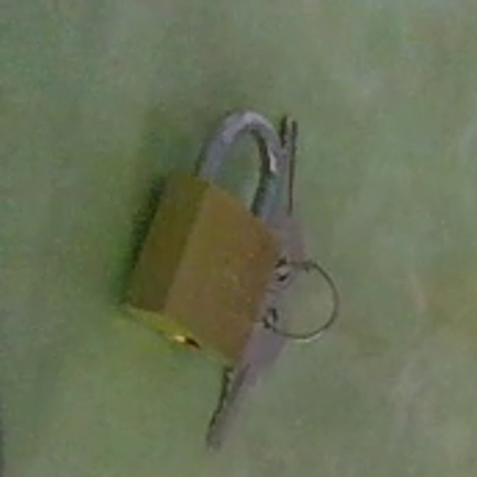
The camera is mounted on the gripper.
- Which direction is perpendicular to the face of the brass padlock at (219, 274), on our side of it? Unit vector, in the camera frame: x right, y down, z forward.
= x=0.80, y=0.20, z=-0.56
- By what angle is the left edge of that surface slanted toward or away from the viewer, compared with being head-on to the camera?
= 54° toward.
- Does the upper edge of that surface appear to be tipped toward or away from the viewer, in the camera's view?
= Toward.
